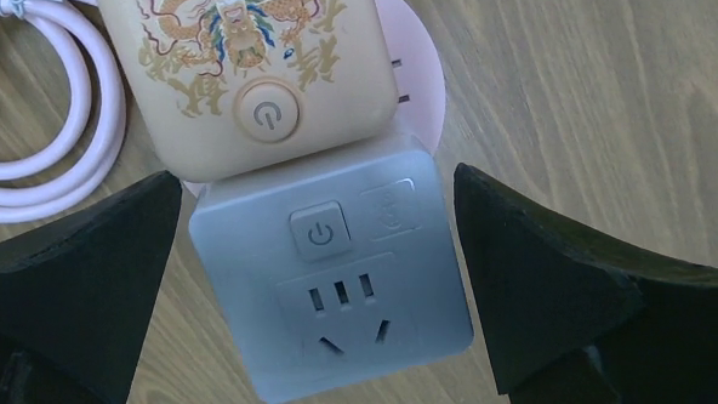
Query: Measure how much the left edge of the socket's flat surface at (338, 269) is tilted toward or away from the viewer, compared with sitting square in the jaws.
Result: 3 deg toward the viewer
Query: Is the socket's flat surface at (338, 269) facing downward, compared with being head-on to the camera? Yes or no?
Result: yes
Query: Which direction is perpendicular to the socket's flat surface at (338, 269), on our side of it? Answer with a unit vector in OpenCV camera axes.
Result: [0.10, 0.42, -0.90]
